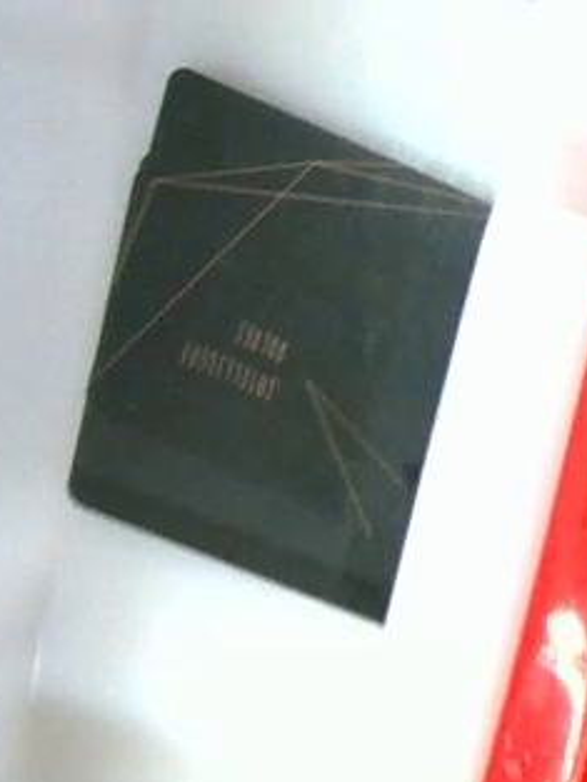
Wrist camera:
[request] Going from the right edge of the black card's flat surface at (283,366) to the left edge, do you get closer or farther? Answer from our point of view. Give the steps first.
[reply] Normal (right, down, forward): x=-0.66, y=0.03, z=-0.75
Result: farther
